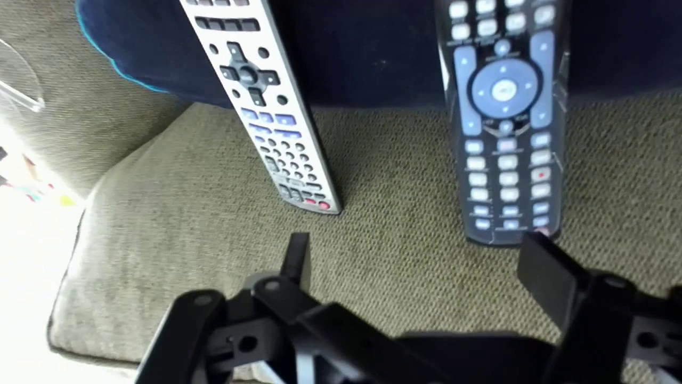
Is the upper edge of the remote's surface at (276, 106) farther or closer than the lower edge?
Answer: closer
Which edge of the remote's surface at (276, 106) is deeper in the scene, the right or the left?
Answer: left
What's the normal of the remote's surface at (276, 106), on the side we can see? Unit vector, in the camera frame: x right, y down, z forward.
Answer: x=-0.34, y=0.73, z=-0.59
